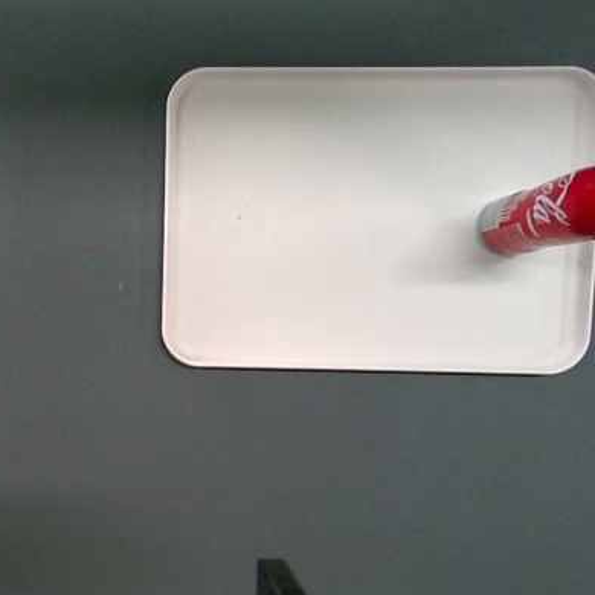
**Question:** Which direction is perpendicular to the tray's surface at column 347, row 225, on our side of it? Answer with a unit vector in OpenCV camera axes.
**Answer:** [0.24, -0.05, -0.97]

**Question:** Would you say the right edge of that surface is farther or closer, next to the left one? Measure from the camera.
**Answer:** farther

